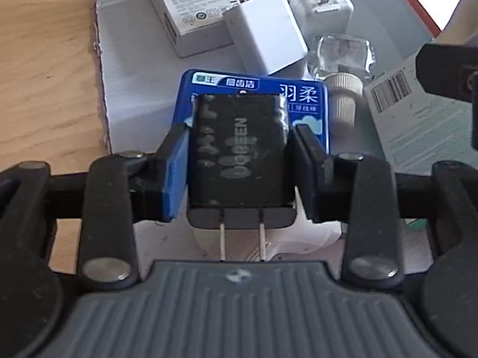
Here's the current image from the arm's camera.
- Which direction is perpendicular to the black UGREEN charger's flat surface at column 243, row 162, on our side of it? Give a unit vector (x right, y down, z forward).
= x=-0.04, y=-0.48, z=-0.88
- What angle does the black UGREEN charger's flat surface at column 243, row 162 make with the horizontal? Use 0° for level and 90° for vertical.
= 6°.
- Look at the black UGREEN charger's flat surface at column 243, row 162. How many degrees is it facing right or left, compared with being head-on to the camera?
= Left by 2°.
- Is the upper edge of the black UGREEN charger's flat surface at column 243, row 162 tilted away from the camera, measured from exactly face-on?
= Yes.
